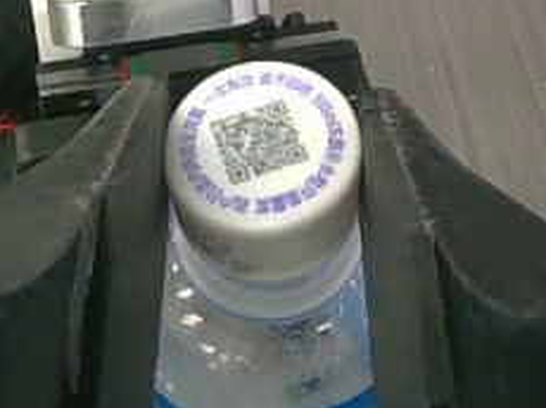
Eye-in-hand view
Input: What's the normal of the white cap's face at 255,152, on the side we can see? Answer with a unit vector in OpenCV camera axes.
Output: [-0.05, -0.38, -0.92]
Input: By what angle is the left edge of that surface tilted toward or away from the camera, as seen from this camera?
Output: Away by 4 degrees
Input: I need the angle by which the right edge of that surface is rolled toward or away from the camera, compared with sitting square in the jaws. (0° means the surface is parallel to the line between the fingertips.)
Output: Toward by 2 degrees
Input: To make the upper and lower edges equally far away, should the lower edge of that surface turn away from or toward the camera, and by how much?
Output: Turn it away from the camera by 25 degrees
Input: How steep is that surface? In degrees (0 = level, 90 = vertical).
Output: 2 degrees
